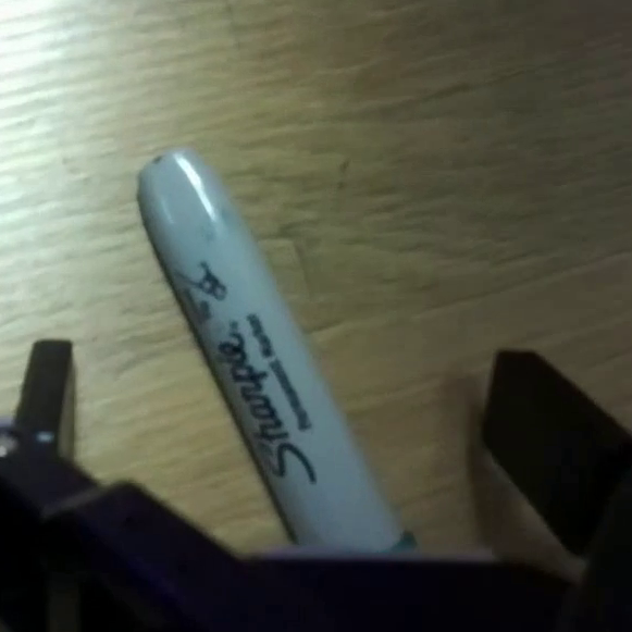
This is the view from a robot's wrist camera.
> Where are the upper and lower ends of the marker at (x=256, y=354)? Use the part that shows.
(x=159, y=156) and (x=360, y=568)
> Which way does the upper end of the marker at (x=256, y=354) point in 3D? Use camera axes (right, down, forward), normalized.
(-0.44, -0.90, 0.00)
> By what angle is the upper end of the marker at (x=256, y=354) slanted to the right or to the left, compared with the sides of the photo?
Left by 26°
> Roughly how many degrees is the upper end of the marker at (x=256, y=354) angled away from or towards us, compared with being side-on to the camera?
Towards by 1°
